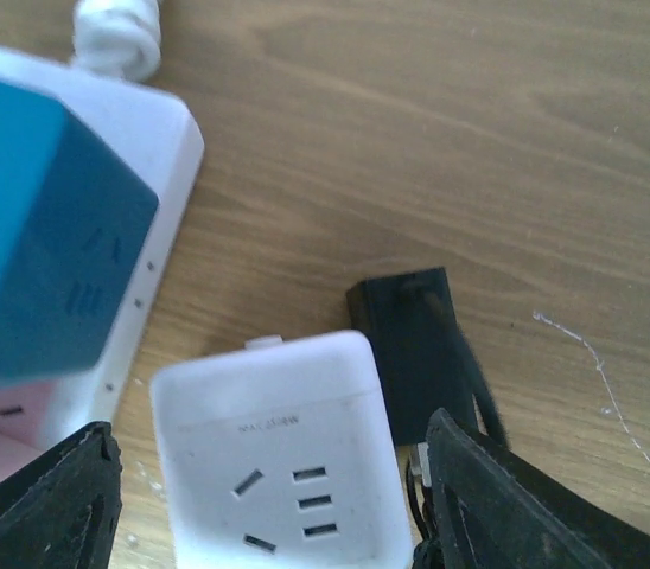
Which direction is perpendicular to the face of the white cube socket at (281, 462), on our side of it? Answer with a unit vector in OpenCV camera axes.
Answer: [0.07, -0.11, -0.99]
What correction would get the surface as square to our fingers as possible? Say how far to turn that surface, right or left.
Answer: turn it right by 2°
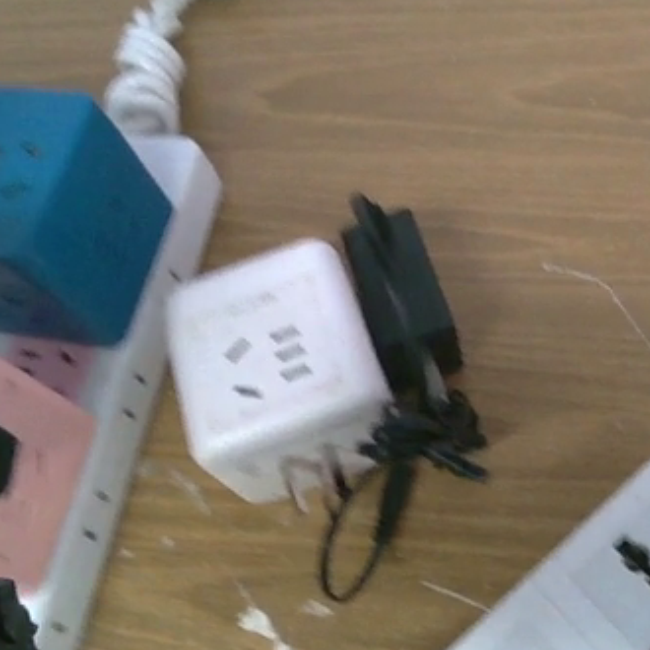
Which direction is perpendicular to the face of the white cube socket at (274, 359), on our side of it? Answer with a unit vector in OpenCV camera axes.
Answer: [-0.23, -0.43, -0.87]
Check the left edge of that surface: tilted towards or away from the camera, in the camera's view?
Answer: away from the camera
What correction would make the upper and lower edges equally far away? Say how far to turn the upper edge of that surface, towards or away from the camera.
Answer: turn it towards the camera by 24°
